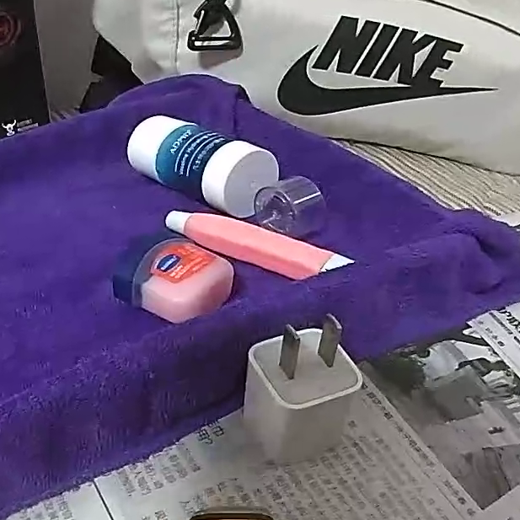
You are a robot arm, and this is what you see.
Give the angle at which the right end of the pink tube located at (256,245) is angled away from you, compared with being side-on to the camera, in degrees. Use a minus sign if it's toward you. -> -24
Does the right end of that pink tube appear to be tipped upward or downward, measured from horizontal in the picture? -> downward
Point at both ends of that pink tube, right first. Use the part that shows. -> (345,276) and (166,220)
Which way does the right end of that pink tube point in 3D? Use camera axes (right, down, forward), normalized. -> (0.88, 0.30, -0.38)
